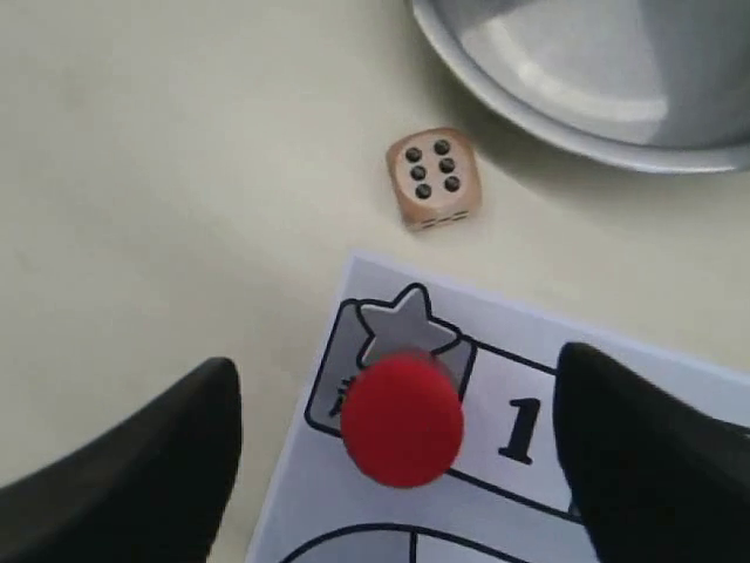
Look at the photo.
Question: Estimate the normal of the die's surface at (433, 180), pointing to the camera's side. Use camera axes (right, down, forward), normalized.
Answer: (-0.04, -0.05, -1.00)

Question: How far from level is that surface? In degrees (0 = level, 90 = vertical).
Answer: 3°

